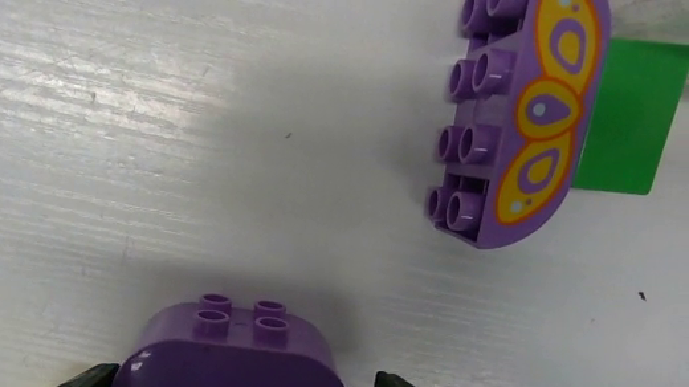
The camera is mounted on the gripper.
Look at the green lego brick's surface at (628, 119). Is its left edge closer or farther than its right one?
Closer.

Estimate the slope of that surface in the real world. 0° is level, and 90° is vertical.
2 degrees.

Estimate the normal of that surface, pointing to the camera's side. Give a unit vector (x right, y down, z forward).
x=0.13, y=0.09, z=-0.99

